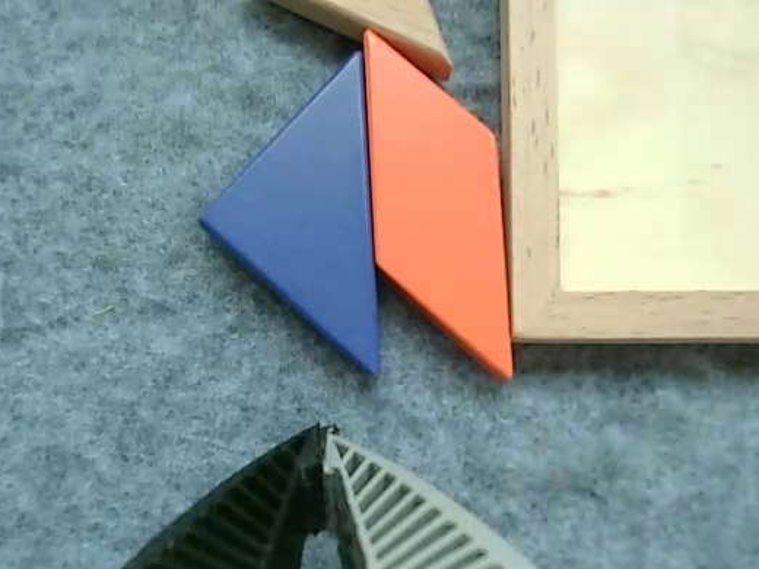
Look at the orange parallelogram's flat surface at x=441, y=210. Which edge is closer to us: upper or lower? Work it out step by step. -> Normal (right, down, forward): x=0.06, y=-0.19, z=-0.98
Result: lower
